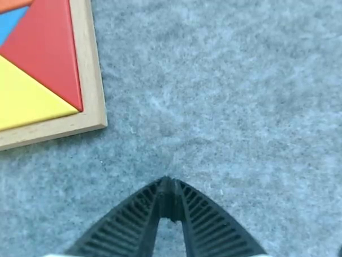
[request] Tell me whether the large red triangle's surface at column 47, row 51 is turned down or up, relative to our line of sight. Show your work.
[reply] Normal (right, down, forward): (-0.17, -0.18, -0.97)
Result: Up.
